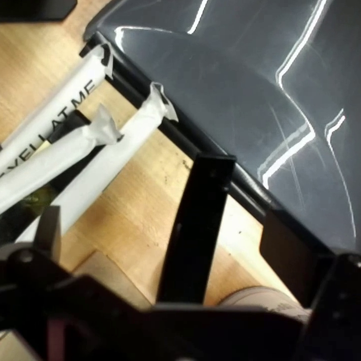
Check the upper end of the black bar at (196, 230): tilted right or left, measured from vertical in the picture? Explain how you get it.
Ends: upper (211, 152); lower (182, 310)
Result: right
